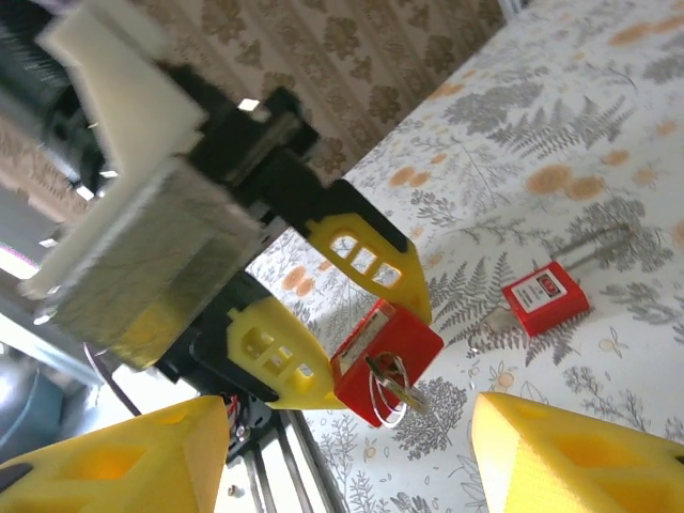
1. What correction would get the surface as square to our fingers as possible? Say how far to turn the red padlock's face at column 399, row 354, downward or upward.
turn it downward by 24 degrees
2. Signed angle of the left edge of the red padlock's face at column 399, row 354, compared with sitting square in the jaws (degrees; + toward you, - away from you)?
2
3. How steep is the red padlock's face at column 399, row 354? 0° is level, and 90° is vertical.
61 degrees
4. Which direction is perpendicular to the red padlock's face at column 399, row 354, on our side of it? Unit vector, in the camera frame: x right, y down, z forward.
[0.03, 0.01, -1.00]
